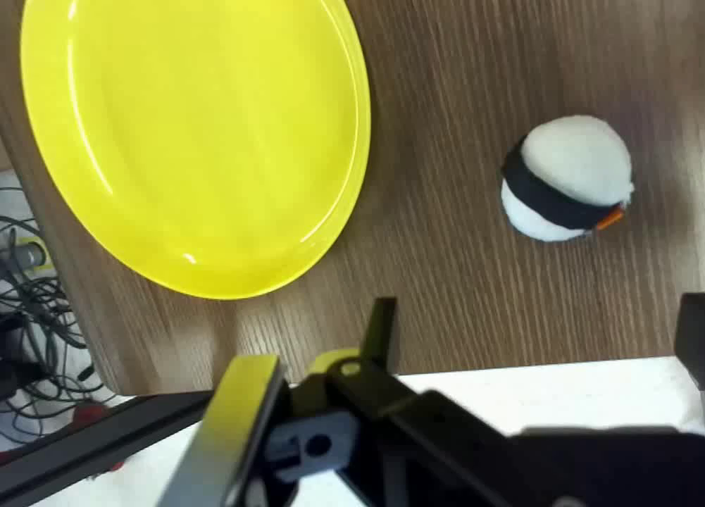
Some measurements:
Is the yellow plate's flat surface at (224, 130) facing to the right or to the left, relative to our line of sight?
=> To the left
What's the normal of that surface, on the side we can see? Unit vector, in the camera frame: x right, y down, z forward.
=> x=-0.44, y=0.27, z=-0.86
